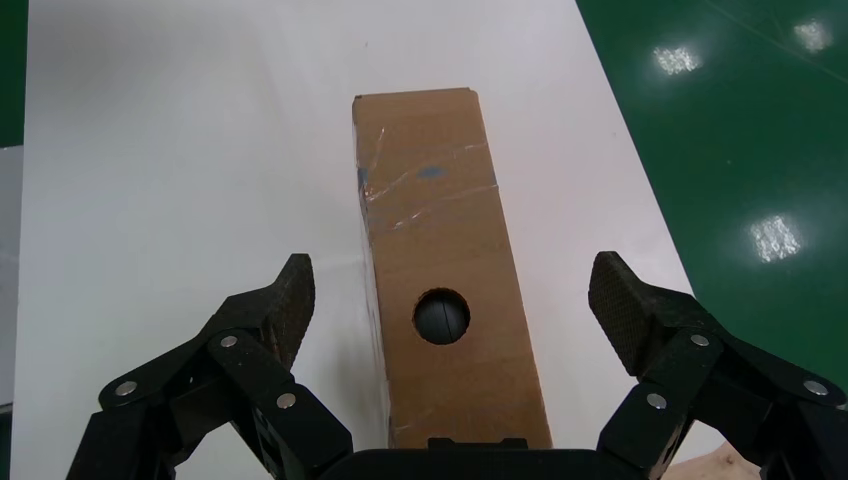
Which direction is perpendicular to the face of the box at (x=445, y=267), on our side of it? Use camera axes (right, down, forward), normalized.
[0.08, -0.30, -0.95]
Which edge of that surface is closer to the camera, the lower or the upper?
the lower edge
